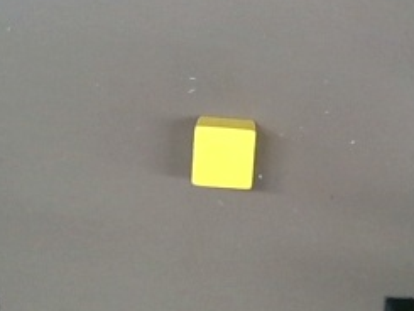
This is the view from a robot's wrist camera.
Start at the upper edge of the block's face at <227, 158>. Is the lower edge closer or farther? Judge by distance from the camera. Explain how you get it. Normal (right, down, forward): [-0.07, 0.21, -0.97]
Result: farther
